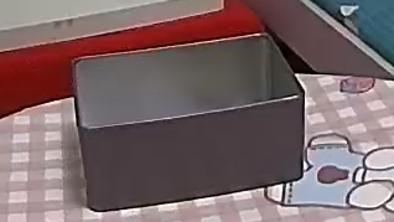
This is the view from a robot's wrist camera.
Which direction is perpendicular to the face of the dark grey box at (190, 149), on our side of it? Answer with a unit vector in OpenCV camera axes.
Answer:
x=0.20, y=0.51, z=-0.84
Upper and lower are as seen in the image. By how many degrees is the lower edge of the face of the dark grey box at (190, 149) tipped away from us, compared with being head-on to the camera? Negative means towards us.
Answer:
34
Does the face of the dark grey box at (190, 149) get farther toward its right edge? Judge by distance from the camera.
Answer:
Yes
